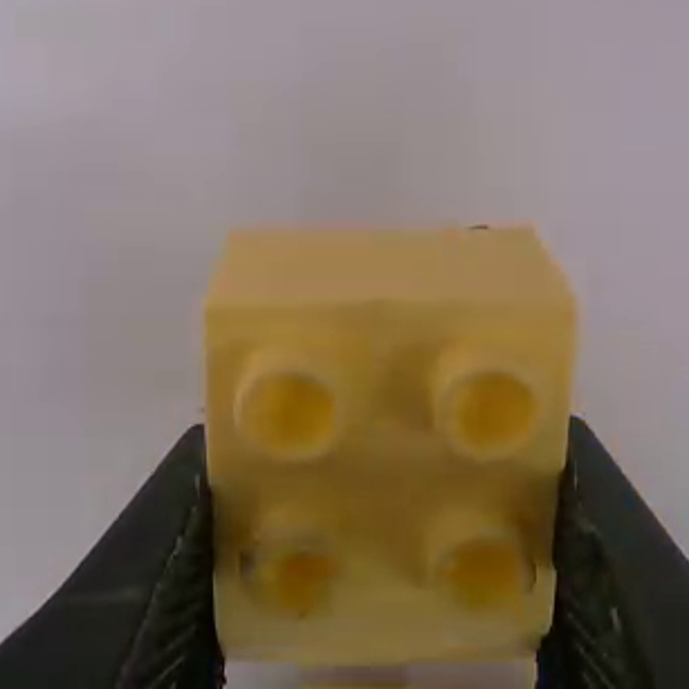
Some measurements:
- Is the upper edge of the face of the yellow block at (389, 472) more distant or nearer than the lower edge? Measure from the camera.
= Nearer
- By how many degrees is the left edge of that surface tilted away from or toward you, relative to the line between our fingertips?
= Away from me by 2°
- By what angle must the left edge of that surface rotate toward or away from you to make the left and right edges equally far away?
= 0°
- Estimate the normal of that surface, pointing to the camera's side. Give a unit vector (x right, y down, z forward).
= x=-0.05, y=0.35, z=-0.94
